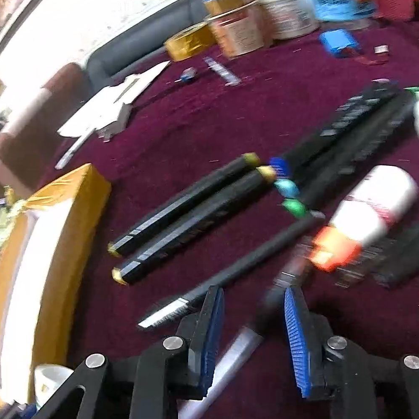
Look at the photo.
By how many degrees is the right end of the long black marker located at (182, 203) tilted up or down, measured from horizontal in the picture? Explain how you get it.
Ends: right (257, 154); left (111, 255)
Result: Up by 35°

